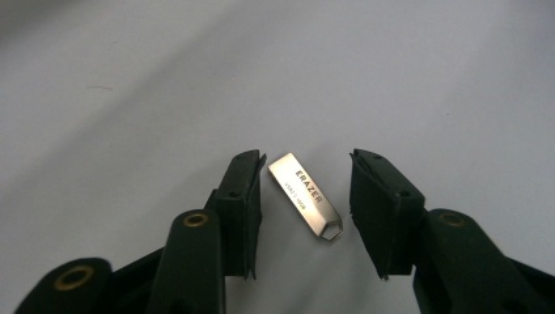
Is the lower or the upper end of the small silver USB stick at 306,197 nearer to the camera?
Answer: lower
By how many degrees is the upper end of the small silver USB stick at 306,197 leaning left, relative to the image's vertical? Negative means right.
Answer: 36
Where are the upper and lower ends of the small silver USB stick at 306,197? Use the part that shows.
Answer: 278,158 and 336,237
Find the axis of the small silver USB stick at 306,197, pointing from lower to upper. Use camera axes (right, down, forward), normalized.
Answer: (-0.56, -0.76, 0.33)
